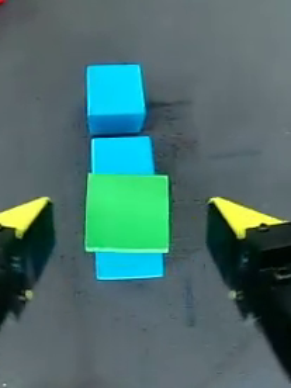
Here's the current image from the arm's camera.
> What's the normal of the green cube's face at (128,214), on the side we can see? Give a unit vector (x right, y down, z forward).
x=0.09, y=-0.07, z=-0.99
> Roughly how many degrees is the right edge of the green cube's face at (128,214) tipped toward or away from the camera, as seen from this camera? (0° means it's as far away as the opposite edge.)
2 degrees away from the camera
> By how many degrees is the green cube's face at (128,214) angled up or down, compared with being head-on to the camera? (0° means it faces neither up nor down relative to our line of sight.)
0 degrees
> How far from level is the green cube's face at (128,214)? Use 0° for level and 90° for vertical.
5 degrees
